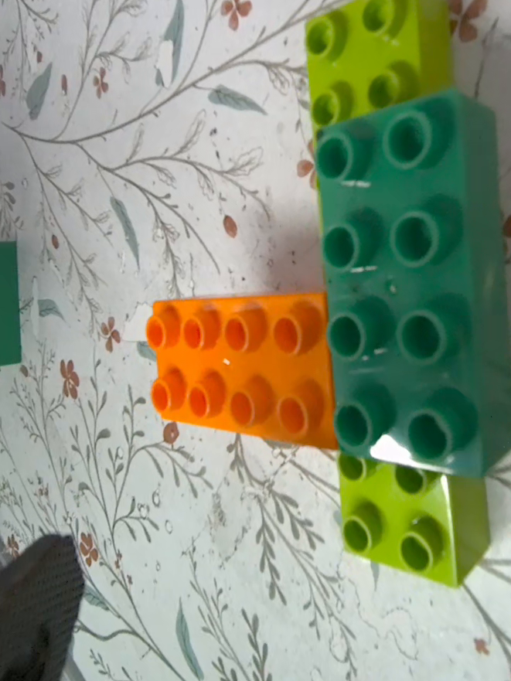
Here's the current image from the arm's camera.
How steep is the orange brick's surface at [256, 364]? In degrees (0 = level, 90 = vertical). 6°
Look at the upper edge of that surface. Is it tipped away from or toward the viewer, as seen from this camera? toward the viewer
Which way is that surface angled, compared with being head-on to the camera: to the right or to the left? to the left
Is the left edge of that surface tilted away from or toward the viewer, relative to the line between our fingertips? away from the viewer
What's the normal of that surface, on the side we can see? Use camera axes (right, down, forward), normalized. [-0.64, 0.19, -0.75]
